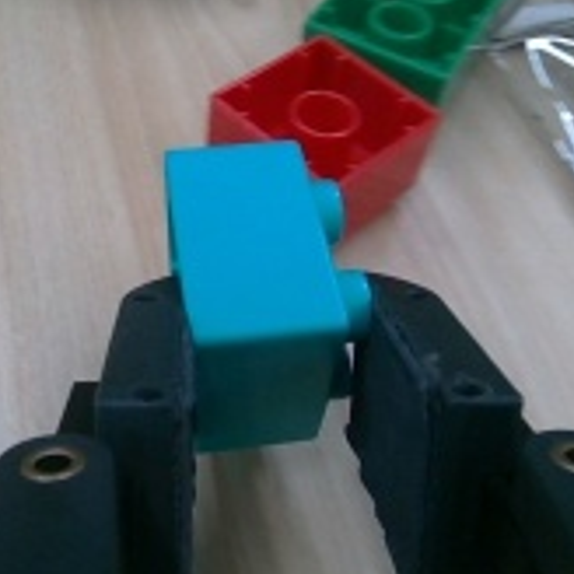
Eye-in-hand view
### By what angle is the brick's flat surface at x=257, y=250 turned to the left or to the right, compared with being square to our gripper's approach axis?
To the left by 2 degrees.

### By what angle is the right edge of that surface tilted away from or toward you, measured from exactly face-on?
Away from me by 2 degrees.

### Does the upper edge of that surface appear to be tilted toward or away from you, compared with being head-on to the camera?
Away from me.

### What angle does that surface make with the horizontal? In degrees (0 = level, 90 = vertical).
9 degrees.

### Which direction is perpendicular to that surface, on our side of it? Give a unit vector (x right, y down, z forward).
x=0.07, y=-0.46, z=-0.88

